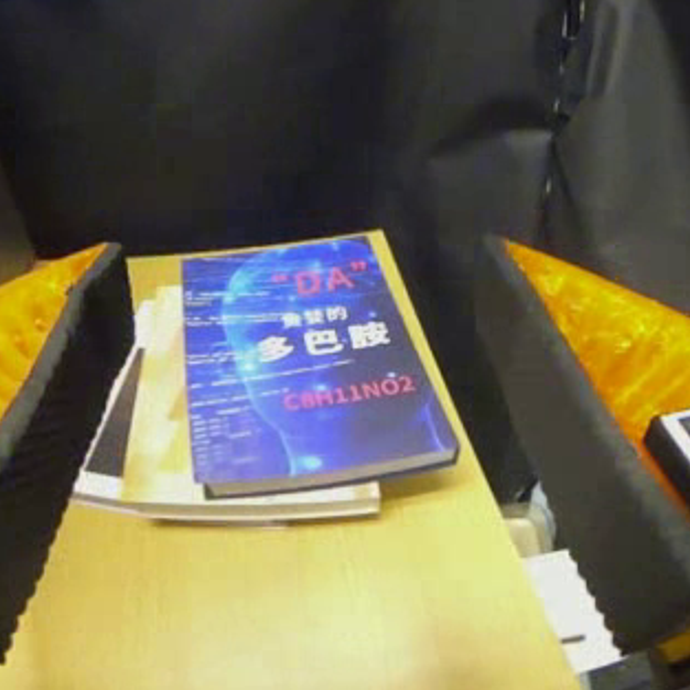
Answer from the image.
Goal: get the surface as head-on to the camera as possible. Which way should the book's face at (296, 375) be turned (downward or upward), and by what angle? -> Turn it down by 36 degrees
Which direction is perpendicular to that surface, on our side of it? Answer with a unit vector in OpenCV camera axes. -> [-0.11, -0.62, -0.78]
